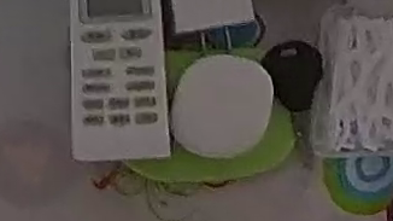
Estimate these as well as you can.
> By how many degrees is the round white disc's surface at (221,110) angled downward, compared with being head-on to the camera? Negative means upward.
-2
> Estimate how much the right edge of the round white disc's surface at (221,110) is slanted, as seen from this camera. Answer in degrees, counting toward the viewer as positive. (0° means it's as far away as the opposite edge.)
-10
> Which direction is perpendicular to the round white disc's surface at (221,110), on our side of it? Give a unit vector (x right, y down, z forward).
(0.14, -0.03, -0.99)
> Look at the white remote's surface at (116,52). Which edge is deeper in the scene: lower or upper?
Upper.
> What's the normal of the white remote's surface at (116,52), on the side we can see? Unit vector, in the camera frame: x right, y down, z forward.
(0.02, -0.10, -0.99)
